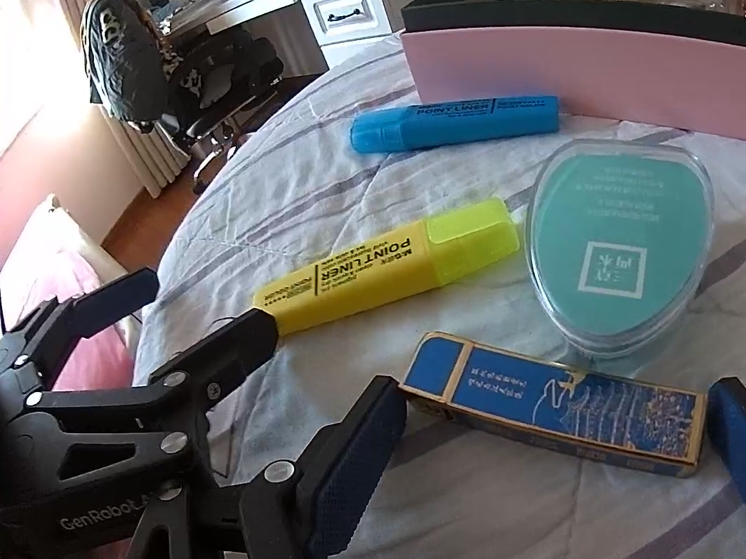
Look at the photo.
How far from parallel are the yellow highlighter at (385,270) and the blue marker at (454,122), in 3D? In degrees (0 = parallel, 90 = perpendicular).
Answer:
18°.
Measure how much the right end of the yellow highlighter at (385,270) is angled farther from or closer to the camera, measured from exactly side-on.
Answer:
16° closer to the camera.
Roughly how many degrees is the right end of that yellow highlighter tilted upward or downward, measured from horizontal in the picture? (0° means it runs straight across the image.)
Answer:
21° upward.
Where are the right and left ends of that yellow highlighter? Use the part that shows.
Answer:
(514,222) and (259,321)
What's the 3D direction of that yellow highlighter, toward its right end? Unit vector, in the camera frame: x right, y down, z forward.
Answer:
x=0.90, y=-0.34, z=-0.27
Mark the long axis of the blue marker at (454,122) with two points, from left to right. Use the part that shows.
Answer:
(350,137) and (559,113)
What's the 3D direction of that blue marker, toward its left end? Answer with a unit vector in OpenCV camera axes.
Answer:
x=-0.91, y=0.06, z=0.40
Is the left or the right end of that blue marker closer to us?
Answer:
The right end.
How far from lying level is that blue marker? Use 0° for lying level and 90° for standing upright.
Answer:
2°.
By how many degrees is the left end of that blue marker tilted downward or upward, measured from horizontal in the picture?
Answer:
6° downward.
